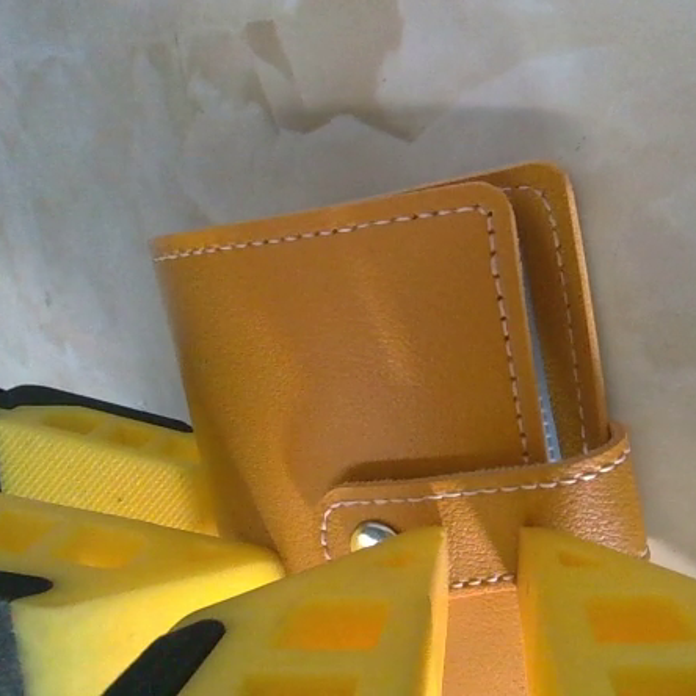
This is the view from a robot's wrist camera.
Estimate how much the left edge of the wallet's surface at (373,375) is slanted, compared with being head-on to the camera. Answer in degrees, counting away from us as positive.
25
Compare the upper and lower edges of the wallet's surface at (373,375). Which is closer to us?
upper
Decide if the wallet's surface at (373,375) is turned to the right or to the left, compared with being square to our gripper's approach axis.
left
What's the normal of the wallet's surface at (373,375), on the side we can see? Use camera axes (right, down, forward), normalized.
(-0.45, 0.21, -0.87)
